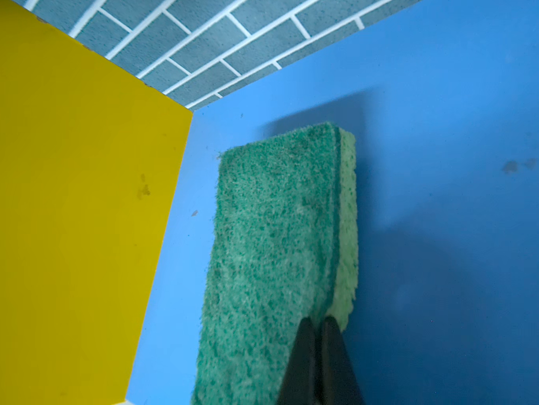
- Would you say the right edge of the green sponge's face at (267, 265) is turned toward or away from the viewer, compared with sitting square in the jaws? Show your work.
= Normal (right, down, forward): [-0.66, -0.28, -0.70]
Line between the fingertips: [0.99, 0.00, -0.16]
Result: toward
